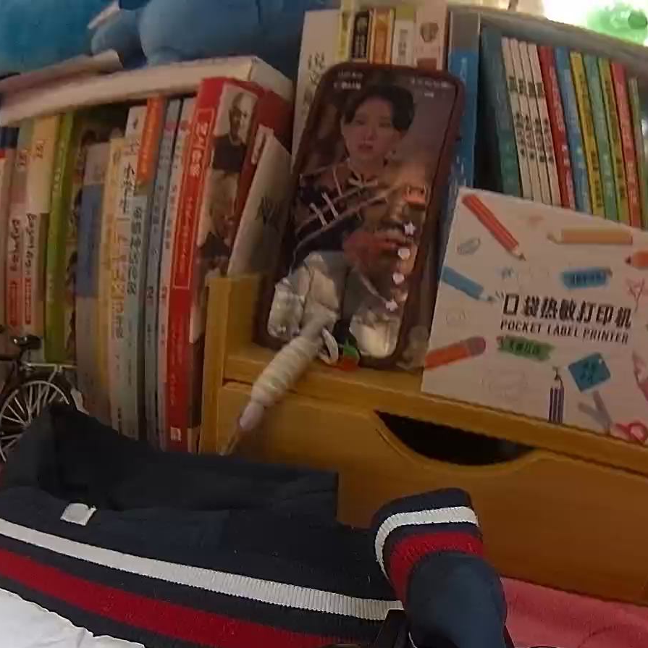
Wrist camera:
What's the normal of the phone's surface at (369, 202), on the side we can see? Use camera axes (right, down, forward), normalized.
x=-0.21, y=-0.06, z=-0.98
